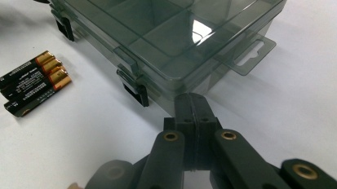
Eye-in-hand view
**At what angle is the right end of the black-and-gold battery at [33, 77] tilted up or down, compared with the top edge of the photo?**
32° up

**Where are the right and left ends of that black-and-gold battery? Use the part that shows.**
[59, 60] and [3, 95]

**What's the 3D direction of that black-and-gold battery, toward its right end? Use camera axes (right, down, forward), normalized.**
[0.63, -0.64, 0.43]

